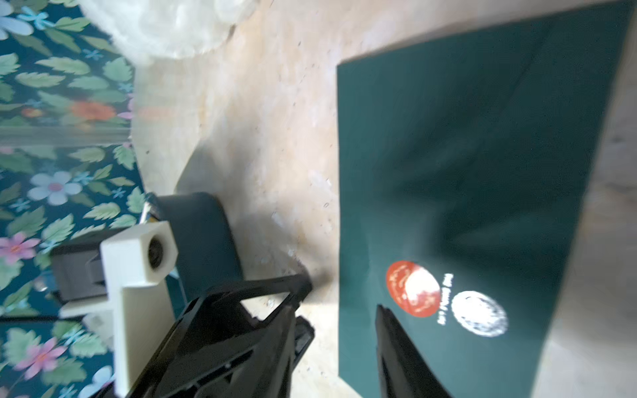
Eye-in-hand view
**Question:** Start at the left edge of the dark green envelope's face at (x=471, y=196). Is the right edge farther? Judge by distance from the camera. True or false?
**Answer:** False.

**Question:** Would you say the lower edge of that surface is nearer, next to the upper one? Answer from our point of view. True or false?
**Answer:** False.

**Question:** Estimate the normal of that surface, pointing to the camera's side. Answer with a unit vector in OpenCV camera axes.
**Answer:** (-0.71, 0.20, -0.68)

